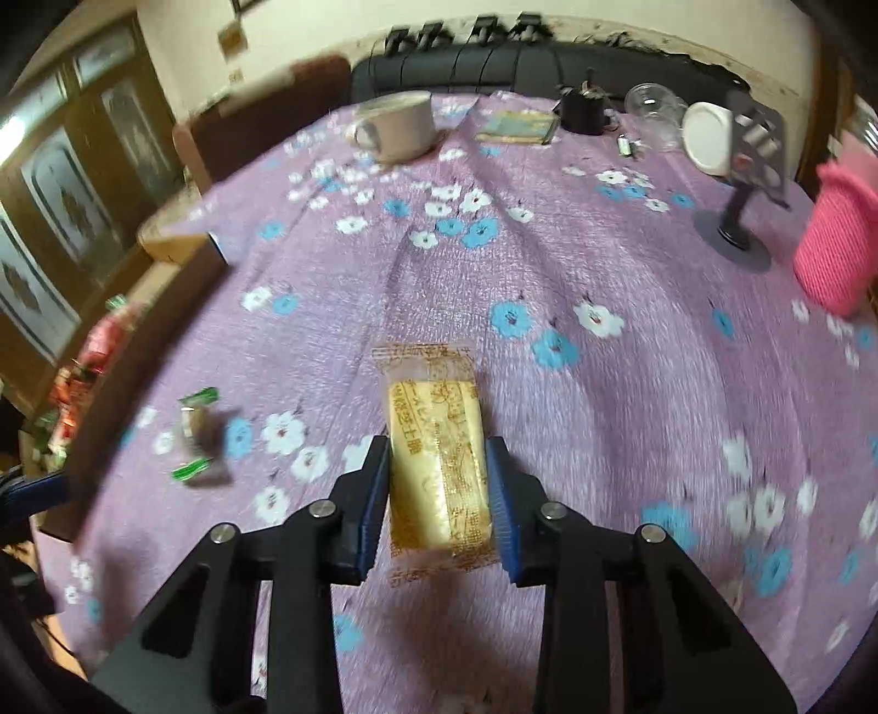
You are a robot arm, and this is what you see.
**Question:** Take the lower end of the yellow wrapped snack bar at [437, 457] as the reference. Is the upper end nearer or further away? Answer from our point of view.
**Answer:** further away

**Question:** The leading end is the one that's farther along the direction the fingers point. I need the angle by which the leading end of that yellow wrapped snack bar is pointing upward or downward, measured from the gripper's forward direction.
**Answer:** 47° up

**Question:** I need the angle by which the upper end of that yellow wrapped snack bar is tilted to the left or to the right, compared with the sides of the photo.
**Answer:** 3° left

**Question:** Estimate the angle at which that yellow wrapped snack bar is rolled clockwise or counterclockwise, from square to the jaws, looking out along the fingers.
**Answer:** 4° CCW

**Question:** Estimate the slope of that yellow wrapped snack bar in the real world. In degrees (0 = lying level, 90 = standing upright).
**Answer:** 6°

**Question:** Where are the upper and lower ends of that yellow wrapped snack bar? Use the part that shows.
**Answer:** [430, 340] and [443, 573]

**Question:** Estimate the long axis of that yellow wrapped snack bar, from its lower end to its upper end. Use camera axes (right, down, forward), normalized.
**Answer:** (-0.06, -0.87, 0.49)

